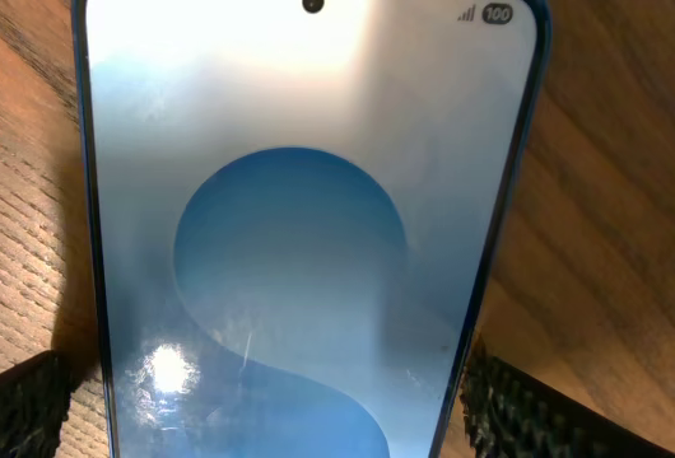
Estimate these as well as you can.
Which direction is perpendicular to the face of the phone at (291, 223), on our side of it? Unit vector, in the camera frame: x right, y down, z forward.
(0.16, 0.37, -0.92)
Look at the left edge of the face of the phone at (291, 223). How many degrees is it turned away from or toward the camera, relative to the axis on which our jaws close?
Toward by 1 deg
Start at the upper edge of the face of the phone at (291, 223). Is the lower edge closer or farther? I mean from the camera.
Farther
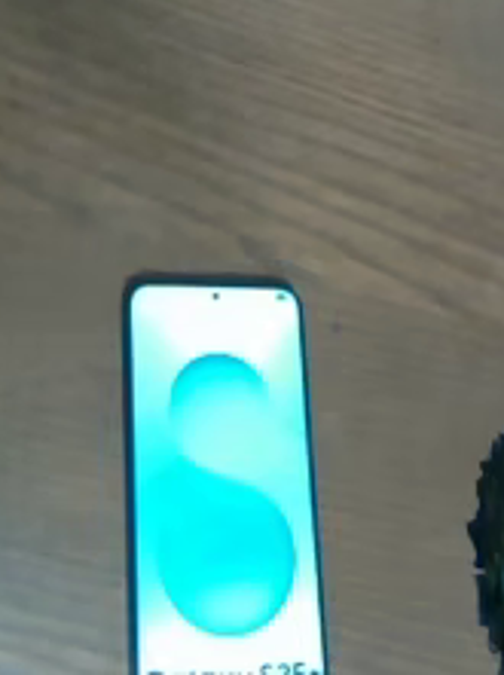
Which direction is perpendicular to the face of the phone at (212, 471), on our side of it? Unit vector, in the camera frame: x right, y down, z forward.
(0.38, -0.10, -0.92)
